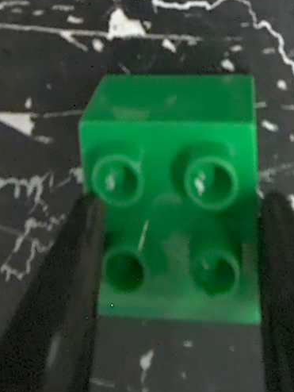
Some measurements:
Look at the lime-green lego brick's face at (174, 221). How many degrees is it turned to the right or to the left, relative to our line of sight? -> 6° to the left
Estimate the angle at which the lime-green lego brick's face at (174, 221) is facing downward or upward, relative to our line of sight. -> 32° downward
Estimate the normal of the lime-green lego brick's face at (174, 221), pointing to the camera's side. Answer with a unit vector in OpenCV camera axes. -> x=-0.13, y=0.49, z=-0.86
